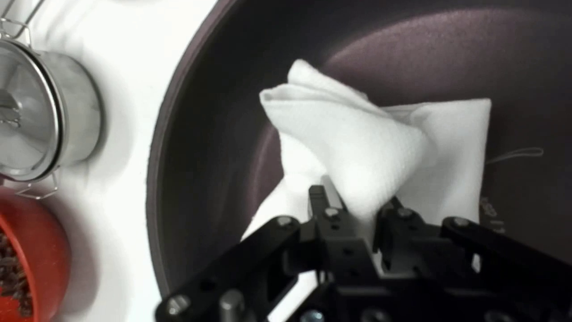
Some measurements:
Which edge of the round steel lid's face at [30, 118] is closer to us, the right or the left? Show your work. Normal (right, down, forward): x=-0.32, y=0.25, z=-0.91
Result: Right
